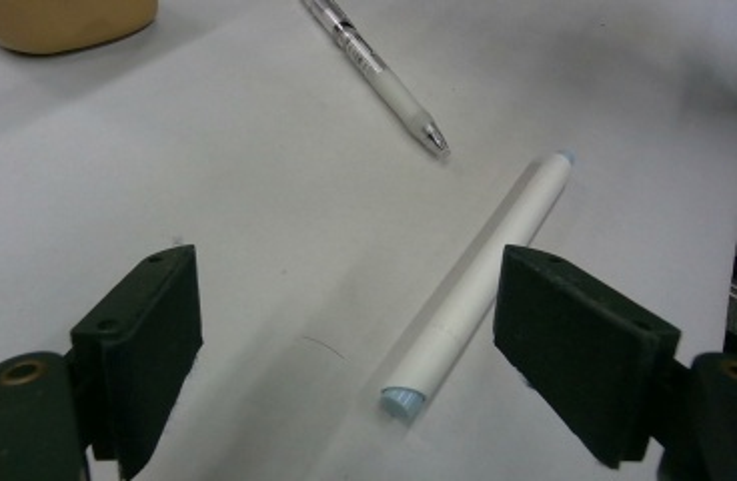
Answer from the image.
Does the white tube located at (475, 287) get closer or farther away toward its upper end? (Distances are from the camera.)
Farther away
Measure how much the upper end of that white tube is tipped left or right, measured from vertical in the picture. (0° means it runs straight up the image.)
33° right
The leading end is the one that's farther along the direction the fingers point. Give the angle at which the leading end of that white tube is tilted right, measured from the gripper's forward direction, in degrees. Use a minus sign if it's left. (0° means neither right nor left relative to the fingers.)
41
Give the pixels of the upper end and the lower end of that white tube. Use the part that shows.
(561, 151) and (393, 415)
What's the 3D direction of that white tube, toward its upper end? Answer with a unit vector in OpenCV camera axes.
[0.53, -0.57, 0.63]
